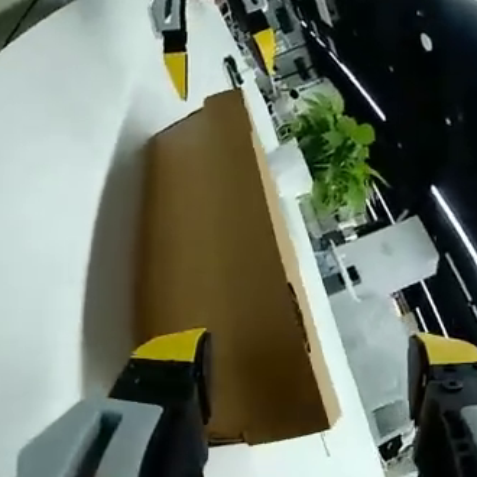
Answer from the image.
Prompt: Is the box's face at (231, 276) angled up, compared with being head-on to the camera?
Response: Yes.

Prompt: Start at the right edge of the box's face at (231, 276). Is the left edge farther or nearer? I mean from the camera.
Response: Farther.

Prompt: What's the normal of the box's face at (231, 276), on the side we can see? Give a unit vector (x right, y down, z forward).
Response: x=-0.49, y=-0.44, z=-0.76

